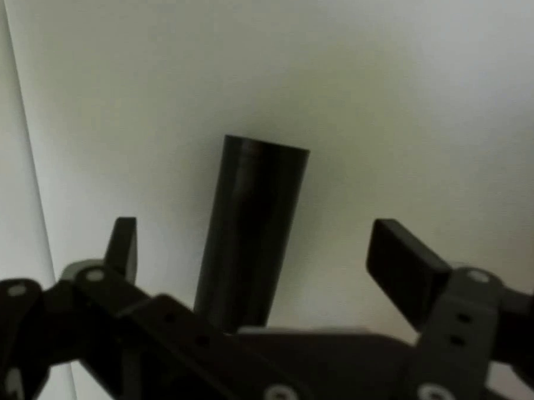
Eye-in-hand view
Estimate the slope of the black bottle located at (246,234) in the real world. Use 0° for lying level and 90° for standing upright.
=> 5 deg.
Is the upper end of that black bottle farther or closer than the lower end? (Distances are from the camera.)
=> Closer.
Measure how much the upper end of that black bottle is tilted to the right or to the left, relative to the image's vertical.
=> To the right by 11 deg.
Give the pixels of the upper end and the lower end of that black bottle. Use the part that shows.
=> (264,141) and (228,331)
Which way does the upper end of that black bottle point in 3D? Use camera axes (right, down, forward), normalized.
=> x=0.19, y=-0.96, z=-0.20
